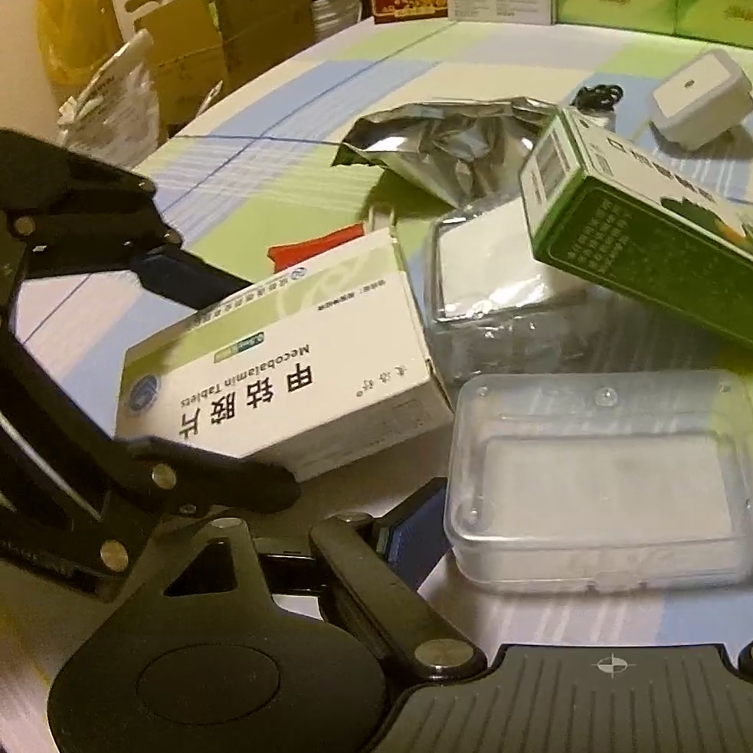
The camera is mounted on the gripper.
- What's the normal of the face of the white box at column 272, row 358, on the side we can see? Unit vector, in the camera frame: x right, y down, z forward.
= x=-0.36, y=-0.55, z=-0.76
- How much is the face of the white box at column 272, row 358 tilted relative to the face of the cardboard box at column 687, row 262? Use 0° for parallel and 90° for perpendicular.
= 78°
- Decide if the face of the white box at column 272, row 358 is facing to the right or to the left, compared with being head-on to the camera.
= left
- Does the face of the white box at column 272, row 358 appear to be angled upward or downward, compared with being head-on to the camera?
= up
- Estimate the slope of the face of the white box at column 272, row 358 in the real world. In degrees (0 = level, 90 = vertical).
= 9°
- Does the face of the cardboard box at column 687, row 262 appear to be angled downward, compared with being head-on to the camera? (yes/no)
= yes
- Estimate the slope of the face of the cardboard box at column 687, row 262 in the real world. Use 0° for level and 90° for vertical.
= 84°
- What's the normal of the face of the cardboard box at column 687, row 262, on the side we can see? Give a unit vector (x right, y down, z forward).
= x=-0.06, y=0.67, z=-0.74
